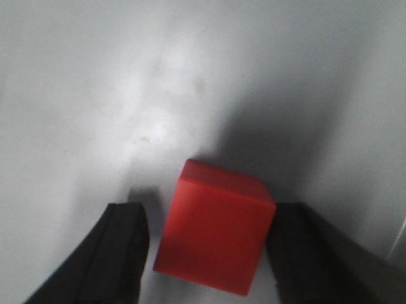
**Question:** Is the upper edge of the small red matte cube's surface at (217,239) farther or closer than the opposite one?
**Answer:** closer

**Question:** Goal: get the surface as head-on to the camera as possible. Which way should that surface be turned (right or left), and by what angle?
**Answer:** turn it left by 7 deg

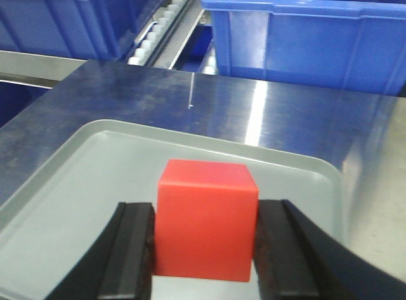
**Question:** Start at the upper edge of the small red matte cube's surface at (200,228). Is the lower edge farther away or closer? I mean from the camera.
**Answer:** farther away

